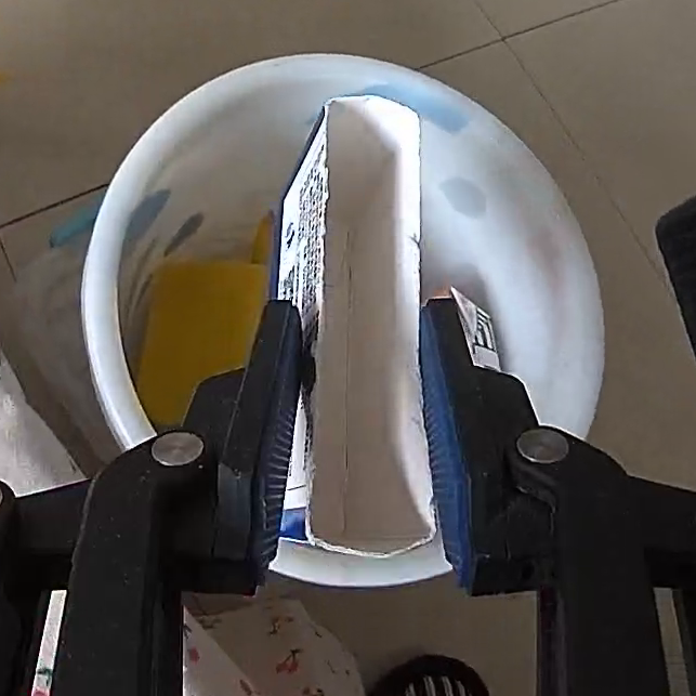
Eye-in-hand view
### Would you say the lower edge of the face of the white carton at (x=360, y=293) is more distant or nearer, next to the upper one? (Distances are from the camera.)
Nearer

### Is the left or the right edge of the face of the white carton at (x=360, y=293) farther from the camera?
Right

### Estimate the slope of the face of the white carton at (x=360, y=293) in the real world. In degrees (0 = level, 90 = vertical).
14 deg

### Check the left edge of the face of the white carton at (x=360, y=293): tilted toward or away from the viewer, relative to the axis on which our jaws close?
Toward

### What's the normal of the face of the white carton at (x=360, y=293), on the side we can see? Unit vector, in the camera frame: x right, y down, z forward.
(0.16, -0.27, -0.95)

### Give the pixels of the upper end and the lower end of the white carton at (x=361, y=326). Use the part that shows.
(x=358, y=97) and (x=364, y=555)

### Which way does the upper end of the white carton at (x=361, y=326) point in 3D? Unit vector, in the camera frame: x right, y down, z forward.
(0.00, -0.96, 0.29)

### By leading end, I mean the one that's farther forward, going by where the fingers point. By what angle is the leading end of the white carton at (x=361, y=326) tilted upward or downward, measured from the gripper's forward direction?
Up by 41 deg

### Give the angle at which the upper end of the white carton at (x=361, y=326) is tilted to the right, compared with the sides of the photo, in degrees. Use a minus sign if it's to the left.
-1

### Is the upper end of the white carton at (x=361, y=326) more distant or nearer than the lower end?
More distant

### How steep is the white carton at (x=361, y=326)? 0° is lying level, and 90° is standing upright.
4 deg

